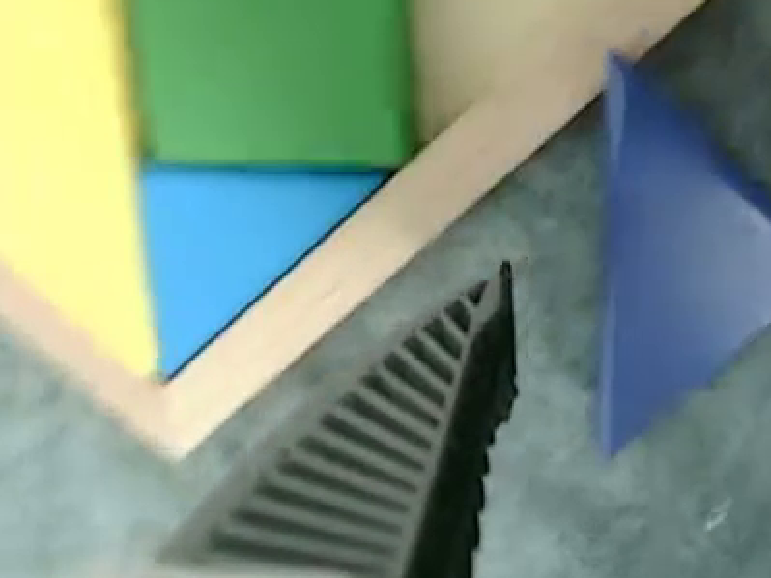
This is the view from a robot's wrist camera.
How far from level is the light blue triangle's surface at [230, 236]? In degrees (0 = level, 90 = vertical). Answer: 2 degrees
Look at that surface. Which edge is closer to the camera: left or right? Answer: the right edge
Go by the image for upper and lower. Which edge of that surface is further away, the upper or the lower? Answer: the lower edge
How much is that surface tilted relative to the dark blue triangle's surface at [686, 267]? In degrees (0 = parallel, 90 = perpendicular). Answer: 3 degrees
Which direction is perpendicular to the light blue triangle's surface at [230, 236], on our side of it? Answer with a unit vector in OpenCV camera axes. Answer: (-0.24, 0.47, -0.85)
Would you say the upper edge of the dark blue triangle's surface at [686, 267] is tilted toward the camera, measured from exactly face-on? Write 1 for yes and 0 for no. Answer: 1
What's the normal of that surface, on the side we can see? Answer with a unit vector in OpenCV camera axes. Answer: (-0.28, 0.44, -0.86)
